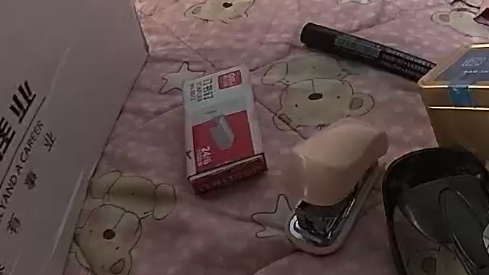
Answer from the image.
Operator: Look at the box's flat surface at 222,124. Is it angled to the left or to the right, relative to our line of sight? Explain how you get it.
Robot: Normal (right, down, forward): [-0.22, -0.64, -0.73]
Result: Left
